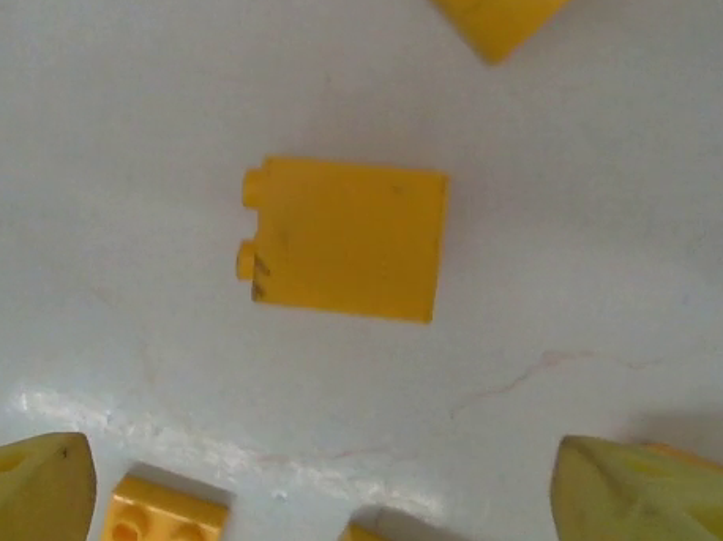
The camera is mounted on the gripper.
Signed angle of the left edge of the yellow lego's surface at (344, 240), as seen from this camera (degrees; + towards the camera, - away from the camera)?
-4
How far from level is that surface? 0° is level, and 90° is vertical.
1 deg.
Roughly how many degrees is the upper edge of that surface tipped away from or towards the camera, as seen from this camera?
Towards by 8 deg.
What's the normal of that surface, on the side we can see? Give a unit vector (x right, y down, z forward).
x=-0.04, y=0.18, z=-0.98
